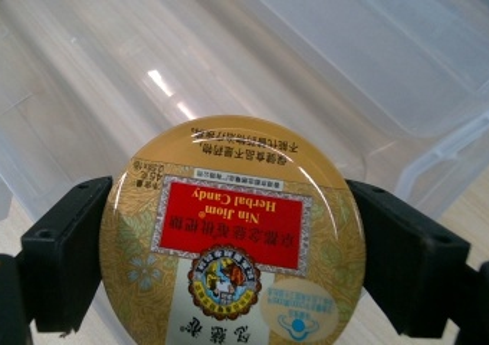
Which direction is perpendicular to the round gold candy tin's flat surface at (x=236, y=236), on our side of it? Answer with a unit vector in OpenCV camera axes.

x=0.11, y=-0.17, z=-0.98

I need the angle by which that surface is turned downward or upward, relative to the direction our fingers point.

Upward by 28 degrees.

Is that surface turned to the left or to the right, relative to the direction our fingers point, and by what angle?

To the left by 3 degrees.

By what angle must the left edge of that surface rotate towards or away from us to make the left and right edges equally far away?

Turn it away from us by 5 degrees.

